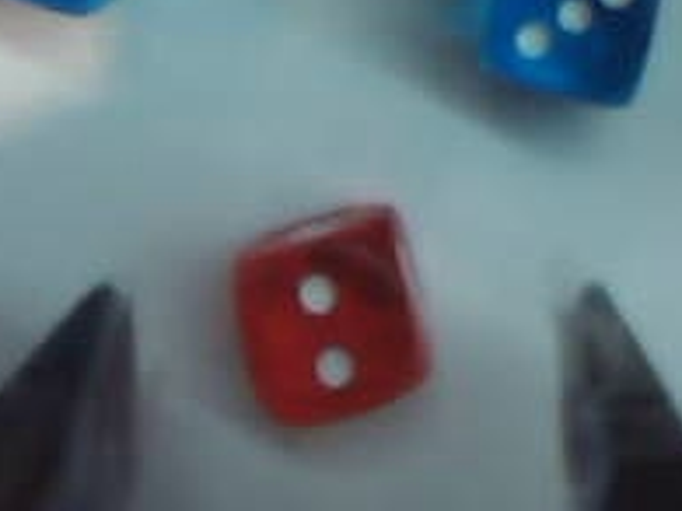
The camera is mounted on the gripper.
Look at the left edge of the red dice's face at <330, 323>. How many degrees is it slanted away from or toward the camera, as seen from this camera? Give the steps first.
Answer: Normal (right, down, forward): x=-0.06, y=0.18, z=-0.98
Result: away by 4°
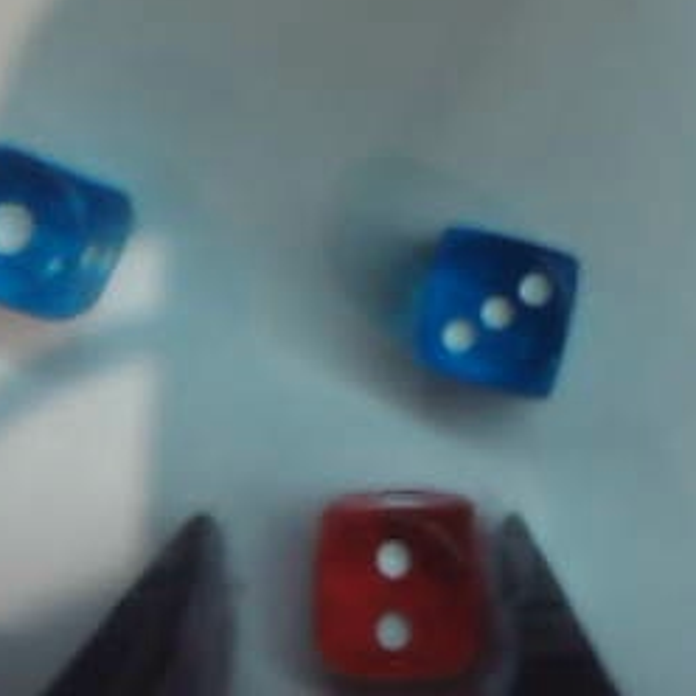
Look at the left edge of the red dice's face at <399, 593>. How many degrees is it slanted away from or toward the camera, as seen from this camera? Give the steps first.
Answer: Normal (right, down, forward): x=-0.18, y=0.14, z=-0.97
Result: away by 8°
